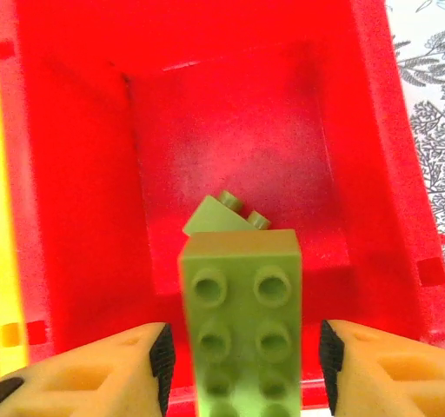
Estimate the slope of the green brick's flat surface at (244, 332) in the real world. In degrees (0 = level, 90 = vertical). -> 18 degrees
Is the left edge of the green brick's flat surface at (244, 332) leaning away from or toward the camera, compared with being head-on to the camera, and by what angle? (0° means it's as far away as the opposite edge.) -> Away by 3 degrees
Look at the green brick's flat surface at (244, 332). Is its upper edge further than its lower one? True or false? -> False
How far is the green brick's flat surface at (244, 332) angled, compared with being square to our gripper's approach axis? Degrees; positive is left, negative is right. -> 3
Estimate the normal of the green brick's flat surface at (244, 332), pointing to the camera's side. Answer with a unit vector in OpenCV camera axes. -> (-0.10, 0.23, -0.97)
